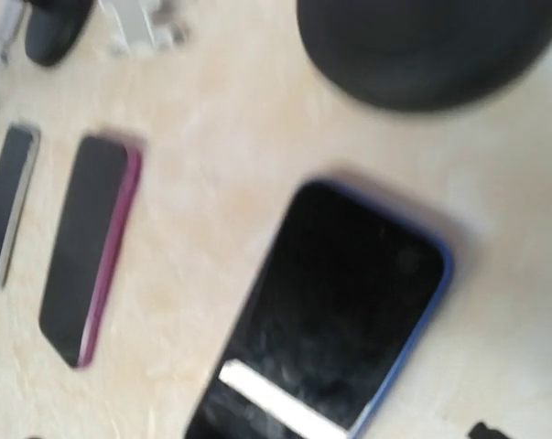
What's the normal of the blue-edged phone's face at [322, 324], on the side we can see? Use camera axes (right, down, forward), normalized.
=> x=-0.61, y=-0.12, z=-0.78
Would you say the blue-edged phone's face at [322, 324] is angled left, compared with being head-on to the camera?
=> Yes
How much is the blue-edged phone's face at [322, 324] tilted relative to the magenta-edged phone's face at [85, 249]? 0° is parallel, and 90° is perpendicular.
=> 1°
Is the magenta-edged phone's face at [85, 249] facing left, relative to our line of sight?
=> Yes
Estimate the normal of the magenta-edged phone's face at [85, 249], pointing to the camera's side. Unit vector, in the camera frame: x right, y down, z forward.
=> x=-0.61, y=-0.11, z=-0.78
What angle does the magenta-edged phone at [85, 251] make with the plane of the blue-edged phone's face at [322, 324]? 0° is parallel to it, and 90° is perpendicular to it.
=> 1°
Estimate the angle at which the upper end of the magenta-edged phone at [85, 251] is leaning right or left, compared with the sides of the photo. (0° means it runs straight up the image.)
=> Right by 14°
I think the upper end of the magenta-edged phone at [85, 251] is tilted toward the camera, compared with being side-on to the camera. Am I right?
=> Yes
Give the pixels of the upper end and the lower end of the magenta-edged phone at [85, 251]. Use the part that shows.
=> [115, 140] and [60, 365]
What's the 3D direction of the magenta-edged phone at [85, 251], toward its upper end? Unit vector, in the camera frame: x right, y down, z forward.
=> x=0.30, y=-0.95, z=-0.11
